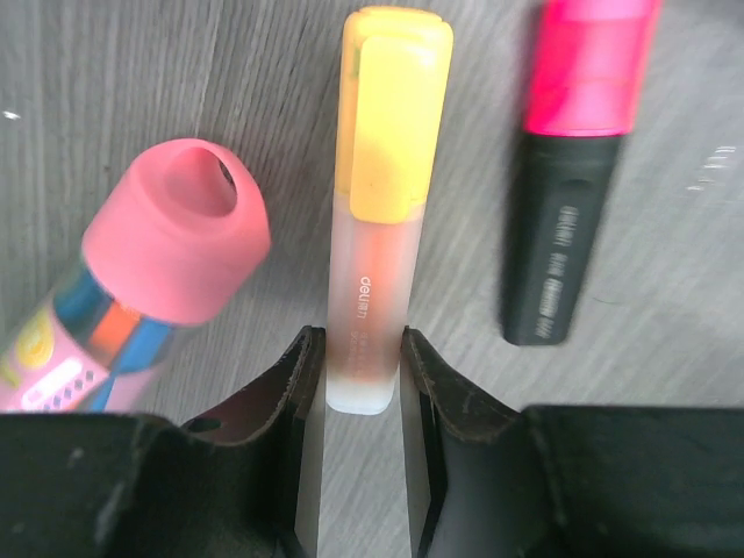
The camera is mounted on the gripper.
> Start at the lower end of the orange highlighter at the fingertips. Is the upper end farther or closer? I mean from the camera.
closer
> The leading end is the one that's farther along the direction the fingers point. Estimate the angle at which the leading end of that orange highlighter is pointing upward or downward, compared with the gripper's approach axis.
up by 72°
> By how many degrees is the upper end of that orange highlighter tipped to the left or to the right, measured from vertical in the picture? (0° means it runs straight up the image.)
right by 6°
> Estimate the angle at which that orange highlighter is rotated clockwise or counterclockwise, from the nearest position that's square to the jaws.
CW by 5°
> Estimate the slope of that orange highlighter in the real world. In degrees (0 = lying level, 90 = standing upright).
3°
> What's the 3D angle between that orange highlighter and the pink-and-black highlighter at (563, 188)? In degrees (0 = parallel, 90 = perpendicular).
5°
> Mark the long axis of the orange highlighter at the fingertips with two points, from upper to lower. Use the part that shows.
(400, 7) and (359, 414)
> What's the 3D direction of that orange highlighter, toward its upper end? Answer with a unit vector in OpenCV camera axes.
(0.08, -0.85, -0.53)
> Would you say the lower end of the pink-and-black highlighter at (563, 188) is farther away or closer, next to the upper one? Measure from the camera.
farther away
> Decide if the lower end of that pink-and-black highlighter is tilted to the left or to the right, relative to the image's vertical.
left
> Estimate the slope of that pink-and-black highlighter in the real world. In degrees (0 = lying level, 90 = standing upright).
3°
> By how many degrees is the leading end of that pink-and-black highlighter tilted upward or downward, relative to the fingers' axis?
up by 71°
